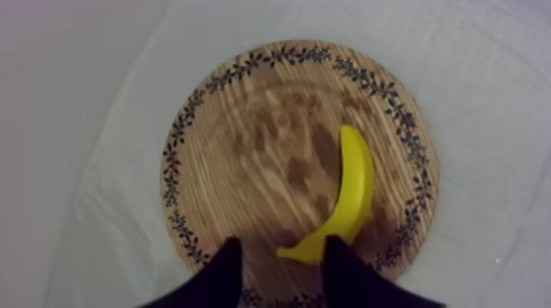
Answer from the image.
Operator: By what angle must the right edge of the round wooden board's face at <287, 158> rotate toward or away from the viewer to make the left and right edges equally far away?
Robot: Turn it away from the viewer by 16°
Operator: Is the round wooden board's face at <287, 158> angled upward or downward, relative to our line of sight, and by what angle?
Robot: Upward by 7°
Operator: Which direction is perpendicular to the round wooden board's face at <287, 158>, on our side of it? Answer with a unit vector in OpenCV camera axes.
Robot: (-0.31, -0.13, -0.94)
